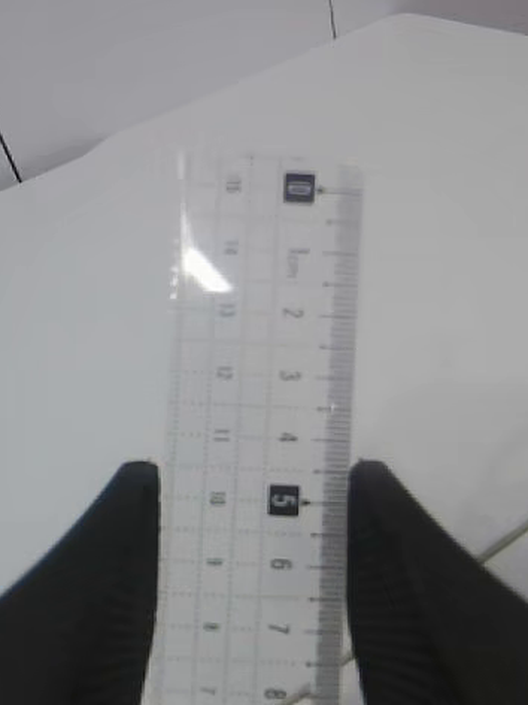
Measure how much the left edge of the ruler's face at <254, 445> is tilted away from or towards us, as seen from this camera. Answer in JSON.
{"direction": "towards", "degrees": 1}
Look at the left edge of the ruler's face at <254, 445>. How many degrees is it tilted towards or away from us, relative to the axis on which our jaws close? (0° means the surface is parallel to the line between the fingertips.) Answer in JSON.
{"direction": "none", "degrees": 0}
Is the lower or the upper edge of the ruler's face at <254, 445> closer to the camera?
The upper edge.
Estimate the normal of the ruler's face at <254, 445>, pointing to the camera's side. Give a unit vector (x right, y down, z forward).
[0.03, 0.11, -0.99]
